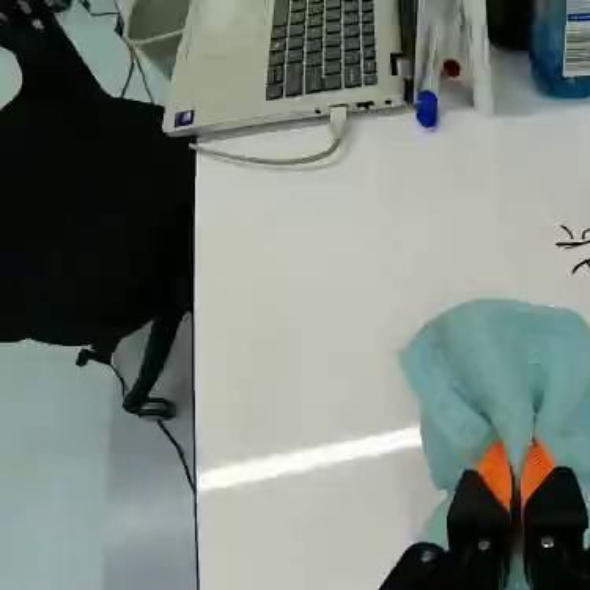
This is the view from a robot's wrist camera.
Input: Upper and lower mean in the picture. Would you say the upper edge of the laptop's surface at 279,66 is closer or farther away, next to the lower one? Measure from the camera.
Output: farther away
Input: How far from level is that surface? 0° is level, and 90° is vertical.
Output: 1 degree
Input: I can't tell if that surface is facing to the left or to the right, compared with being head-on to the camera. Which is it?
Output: left
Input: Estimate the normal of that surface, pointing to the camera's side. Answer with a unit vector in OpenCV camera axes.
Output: x=-0.47, y=-0.46, z=-0.75
